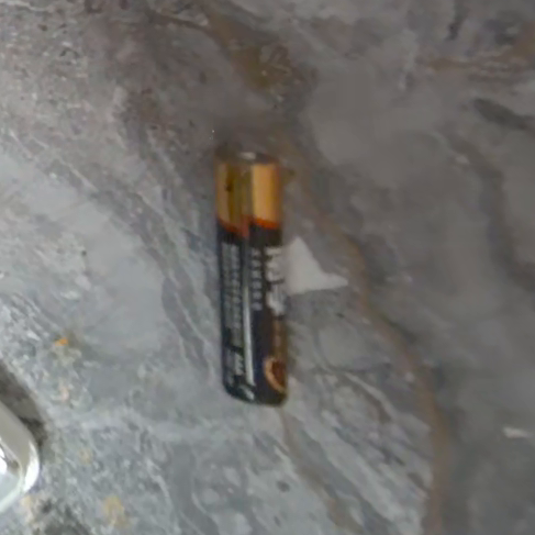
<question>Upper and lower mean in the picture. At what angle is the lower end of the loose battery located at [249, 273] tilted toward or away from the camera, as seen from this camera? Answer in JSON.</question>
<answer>{"direction": "away", "degrees": 17}</answer>
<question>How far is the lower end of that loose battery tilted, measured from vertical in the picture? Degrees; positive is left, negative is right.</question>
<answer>-2</answer>
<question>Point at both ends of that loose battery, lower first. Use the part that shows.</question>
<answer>[253, 403] and [246, 152]</answer>
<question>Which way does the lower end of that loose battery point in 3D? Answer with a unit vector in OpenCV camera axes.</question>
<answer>(-0.06, 0.96, 0.29)</answer>
